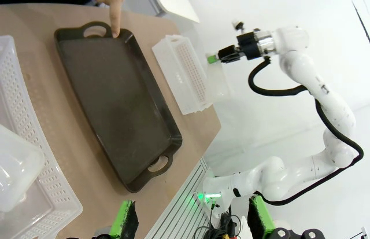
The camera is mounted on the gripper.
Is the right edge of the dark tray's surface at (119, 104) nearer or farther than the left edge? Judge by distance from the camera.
Farther
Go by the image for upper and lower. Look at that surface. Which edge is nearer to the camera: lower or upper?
The lower edge
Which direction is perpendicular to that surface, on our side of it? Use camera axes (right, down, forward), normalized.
(0.83, -0.31, -0.46)
